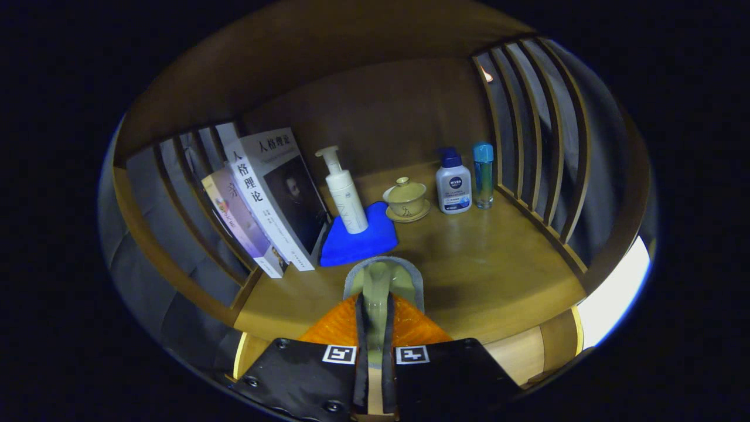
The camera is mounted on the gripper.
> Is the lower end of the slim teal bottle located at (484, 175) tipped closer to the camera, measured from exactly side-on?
nope
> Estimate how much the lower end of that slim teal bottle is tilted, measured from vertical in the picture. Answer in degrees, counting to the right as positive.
-1
